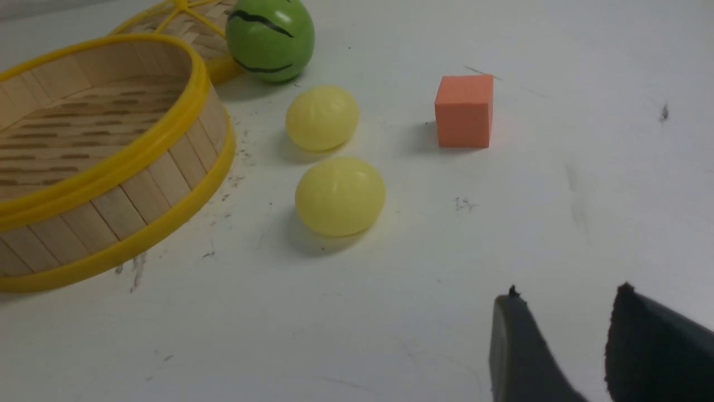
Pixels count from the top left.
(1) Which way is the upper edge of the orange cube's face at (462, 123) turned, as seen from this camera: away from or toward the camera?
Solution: toward
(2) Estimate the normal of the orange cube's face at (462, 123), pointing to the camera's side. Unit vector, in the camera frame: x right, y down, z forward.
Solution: [-0.26, 0.70, -0.67]
